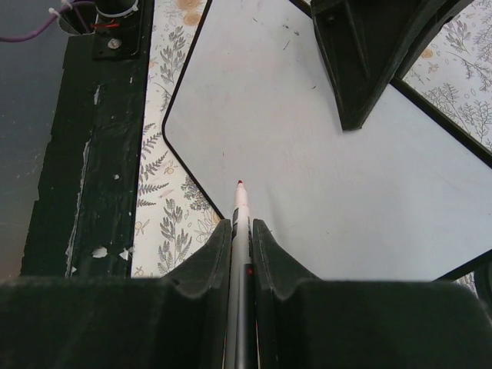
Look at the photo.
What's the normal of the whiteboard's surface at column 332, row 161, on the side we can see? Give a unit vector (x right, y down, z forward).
[-0.67, 0.21, -0.71]
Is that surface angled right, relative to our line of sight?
no
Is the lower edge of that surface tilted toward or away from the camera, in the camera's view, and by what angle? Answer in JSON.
{"direction": "away", "degrees": 10}
